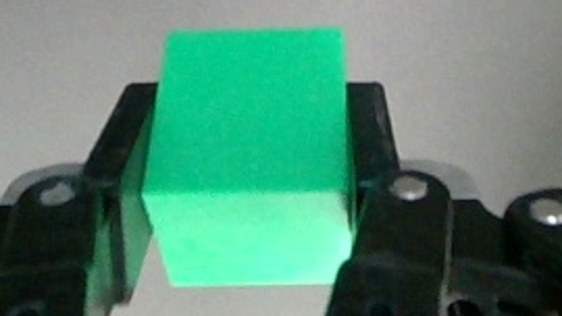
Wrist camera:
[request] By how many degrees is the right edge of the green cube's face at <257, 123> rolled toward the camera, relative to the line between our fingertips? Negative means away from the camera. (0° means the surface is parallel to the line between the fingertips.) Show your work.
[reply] Normal (right, down, forward): [-0.04, -0.50, -0.87]
Line between the fingertips: [1.00, -0.01, -0.04]
Result: 0
